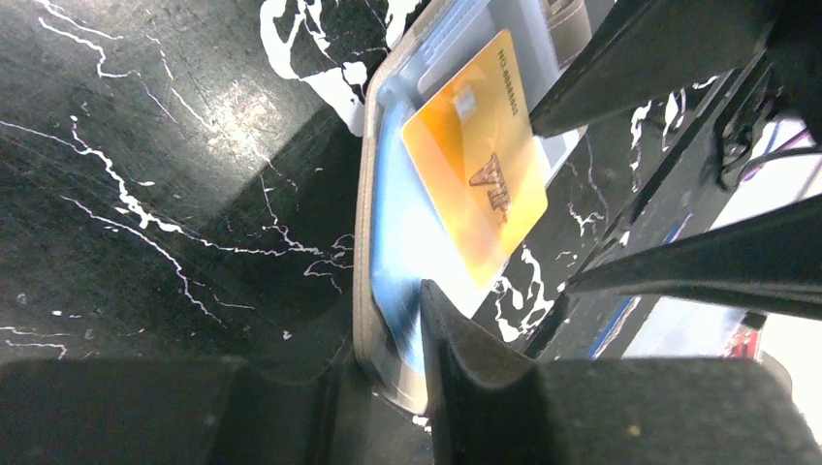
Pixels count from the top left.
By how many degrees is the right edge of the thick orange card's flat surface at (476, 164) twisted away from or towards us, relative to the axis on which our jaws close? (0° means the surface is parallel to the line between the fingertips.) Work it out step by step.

Normal (right, down, forward): x=0.64, y=0.31, z=-0.70
Line between the fingertips: x=1.00, y=0.00, z=0.02
Result: away from us by 39°

